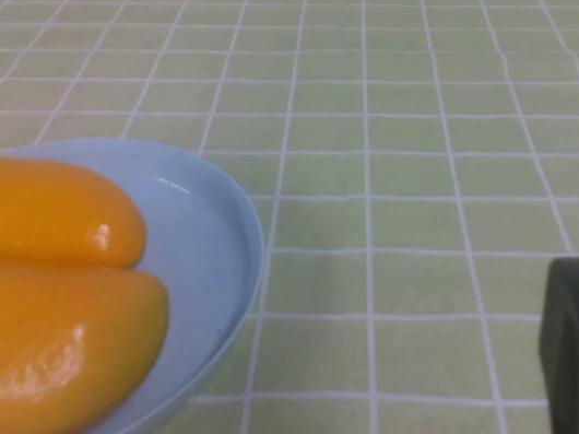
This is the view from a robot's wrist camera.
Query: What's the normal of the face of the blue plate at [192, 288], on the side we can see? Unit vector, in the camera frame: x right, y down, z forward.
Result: x=-0.07, y=-0.73, z=-0.68
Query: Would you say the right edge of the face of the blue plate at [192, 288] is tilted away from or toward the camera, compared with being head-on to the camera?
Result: toward
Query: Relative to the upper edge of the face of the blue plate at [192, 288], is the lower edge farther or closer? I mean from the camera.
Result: closer
